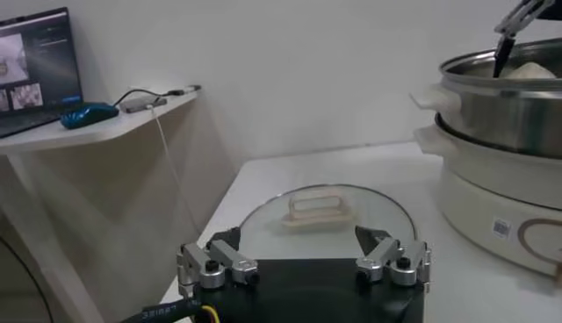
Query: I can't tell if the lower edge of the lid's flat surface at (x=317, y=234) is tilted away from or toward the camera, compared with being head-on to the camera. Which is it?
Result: toward the camera
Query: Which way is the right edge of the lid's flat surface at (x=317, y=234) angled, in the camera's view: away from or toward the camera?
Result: toward the camera
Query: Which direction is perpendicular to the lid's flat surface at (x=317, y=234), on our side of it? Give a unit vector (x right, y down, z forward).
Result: (-0.18, -0.90, -0.39)
